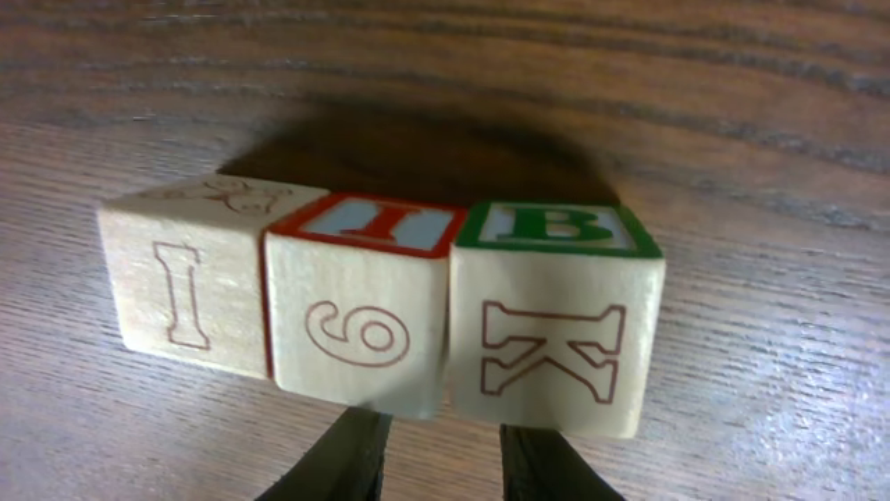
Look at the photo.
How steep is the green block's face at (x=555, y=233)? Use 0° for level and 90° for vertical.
90 degrees
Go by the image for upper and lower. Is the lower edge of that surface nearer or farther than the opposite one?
nearer
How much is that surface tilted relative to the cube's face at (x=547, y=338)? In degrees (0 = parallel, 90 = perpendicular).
88 degrees
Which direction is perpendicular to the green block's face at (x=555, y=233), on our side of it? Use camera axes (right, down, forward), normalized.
x=0.00, y=-0.94, z=-0.35
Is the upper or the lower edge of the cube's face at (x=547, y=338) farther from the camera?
lower
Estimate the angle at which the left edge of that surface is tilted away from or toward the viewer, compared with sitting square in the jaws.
away by 10 degrees
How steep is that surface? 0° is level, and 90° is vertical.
3 degrees
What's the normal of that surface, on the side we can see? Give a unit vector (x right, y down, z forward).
x=-0.17, y=0.30, z=-0.94
